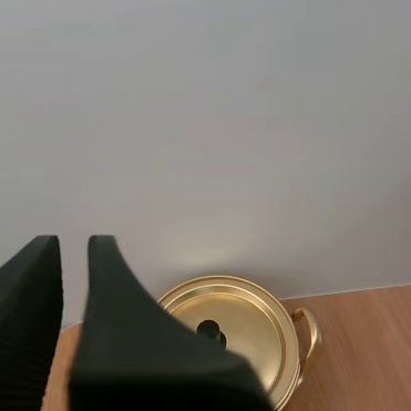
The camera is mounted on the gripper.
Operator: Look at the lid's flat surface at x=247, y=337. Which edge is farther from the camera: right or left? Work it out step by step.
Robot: Normal (right, down, forward): (-0.21, -0.70, -0.68)
Result: The left edge.
